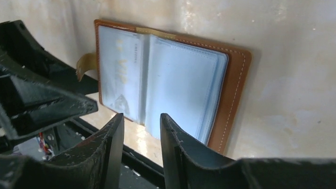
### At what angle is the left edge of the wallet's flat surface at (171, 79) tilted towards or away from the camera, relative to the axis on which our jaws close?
away from the camera by 38 degrees

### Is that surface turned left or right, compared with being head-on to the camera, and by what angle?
left by 33 degrees

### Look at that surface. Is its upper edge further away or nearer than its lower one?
nearer

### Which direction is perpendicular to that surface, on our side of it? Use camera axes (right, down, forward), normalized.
[-0.54, 0.31, -0.78]

